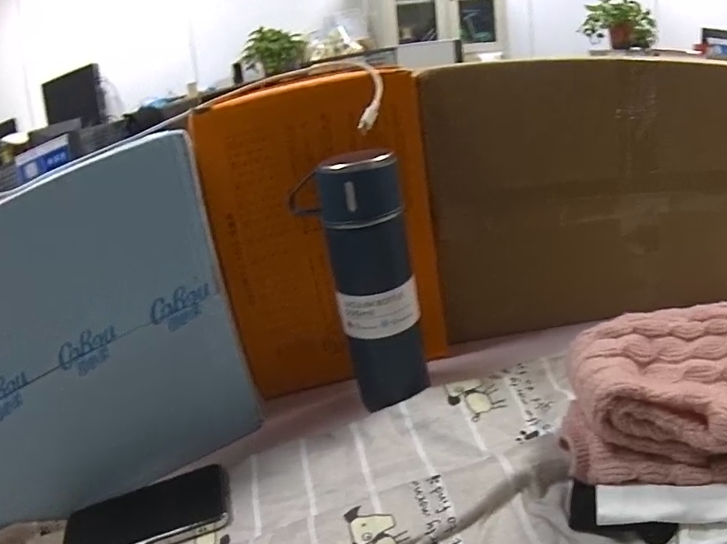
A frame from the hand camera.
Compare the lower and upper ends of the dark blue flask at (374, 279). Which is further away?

lower

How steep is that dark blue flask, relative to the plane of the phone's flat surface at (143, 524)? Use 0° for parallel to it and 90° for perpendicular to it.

89°

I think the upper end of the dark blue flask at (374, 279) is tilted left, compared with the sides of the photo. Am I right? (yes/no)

yes

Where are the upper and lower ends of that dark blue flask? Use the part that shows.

(356, 152) and (397, 406)

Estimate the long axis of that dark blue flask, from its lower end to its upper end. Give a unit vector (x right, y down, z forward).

(-0.17, -0.92, -0.34)

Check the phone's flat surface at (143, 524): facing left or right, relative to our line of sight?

left

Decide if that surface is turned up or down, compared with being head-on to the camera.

up

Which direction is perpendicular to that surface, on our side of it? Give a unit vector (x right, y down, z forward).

(-0.15, -0.93, -0.33)

